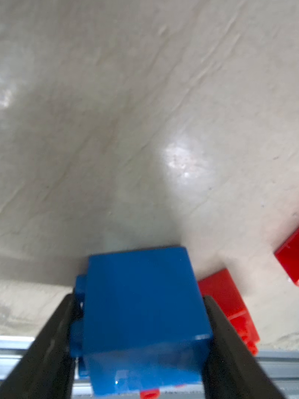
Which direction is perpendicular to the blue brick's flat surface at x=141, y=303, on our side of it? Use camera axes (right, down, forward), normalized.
(0.02, -0.72, -0.70)
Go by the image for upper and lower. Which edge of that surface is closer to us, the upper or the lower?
The lower edge.
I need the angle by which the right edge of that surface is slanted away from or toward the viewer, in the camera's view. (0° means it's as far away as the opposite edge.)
0 degrees.
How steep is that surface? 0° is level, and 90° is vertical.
85 degrees.
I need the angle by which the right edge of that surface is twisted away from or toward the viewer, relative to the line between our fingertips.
1 degree toward the viewer.
